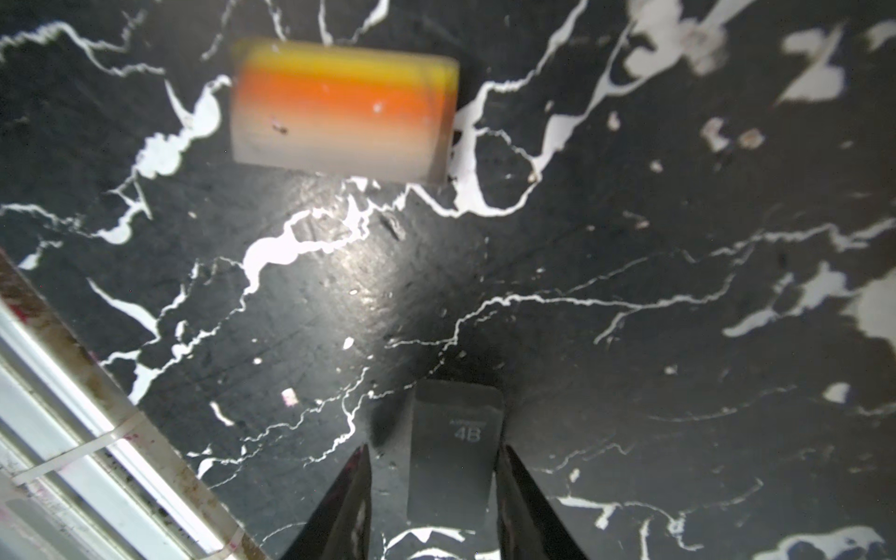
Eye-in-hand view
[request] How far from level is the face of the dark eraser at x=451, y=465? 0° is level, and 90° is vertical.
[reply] 2 deg.
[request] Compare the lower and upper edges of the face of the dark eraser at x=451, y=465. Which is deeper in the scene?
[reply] The lower edge.
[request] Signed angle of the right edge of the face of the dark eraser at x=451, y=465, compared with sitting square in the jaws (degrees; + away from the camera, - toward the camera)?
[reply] -3
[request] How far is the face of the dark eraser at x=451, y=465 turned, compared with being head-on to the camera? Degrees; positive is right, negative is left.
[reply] -3
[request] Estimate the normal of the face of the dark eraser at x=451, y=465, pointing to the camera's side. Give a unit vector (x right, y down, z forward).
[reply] (-0.03, 0.30, -0.95)
